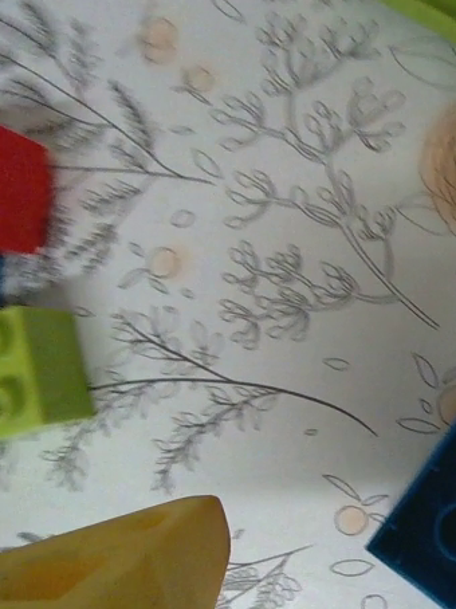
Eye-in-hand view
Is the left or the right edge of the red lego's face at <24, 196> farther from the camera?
Right
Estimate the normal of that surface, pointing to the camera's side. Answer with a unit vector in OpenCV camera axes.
(0.91, 0.07, -0.41)
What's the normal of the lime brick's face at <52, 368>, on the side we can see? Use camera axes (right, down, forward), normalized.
(0.87, -0.27, -0.40)
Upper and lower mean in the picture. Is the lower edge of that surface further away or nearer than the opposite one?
Nearer
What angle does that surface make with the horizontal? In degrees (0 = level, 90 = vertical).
90°
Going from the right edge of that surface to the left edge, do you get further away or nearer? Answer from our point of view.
Nearer
